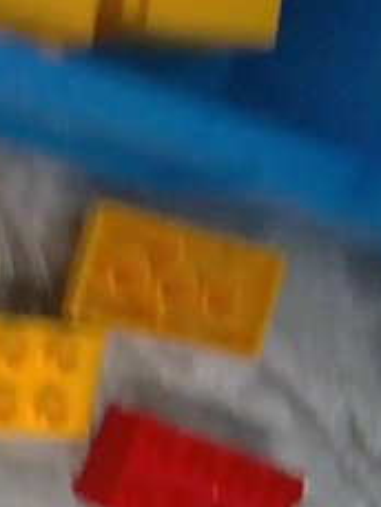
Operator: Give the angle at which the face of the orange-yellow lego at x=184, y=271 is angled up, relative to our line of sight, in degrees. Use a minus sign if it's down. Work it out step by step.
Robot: Normal (right, down, forward): x=0.61, y=0.12, z=-0.79
Result: -10
